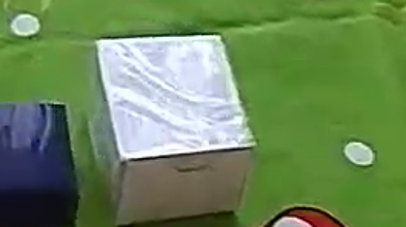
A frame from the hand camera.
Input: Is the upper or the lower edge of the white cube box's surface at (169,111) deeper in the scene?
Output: Upper.
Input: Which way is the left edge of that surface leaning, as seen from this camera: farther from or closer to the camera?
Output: Closer.
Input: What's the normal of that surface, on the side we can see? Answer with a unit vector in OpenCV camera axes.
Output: (0.19, -0.61, -0.77)
